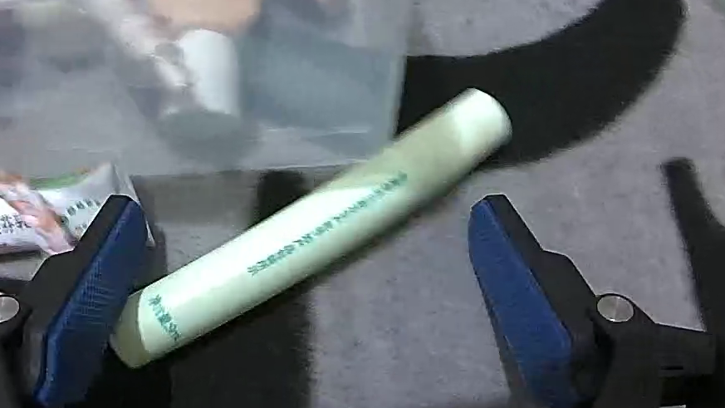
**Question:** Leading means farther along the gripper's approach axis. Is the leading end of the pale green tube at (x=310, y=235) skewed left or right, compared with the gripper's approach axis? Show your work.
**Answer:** Ends: right (x=500, y=104); left (x=111, y=348)
Axis, left to right (right, down, forward): x=0.81, y=-0.54, z=0.24
Fingers: x=-0.11, y=-0.49, z=0.87
Result: Right

